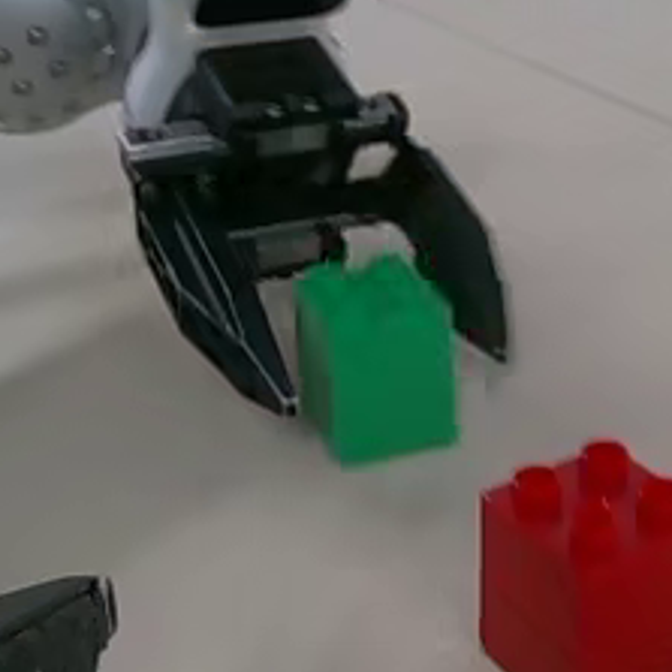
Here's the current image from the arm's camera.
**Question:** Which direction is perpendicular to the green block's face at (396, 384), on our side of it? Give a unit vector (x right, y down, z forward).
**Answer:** x=0.31, y=0.40, z=-0.86

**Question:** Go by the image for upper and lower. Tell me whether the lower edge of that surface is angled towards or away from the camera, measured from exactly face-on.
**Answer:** away

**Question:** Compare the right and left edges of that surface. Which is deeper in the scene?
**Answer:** right

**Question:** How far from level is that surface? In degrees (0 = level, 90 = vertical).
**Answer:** 89°

